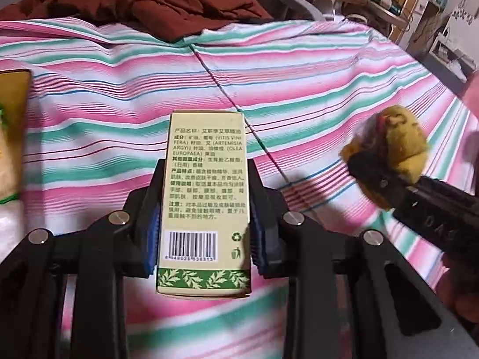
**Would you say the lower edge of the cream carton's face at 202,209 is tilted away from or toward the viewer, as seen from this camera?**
toward

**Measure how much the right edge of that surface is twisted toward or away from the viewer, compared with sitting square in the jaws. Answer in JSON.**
{"direction": "none", "degrees": 0}

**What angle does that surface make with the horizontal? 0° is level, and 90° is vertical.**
18 degrees

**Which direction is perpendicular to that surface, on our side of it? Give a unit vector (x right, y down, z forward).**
(0.12, -0.33, -0.94)

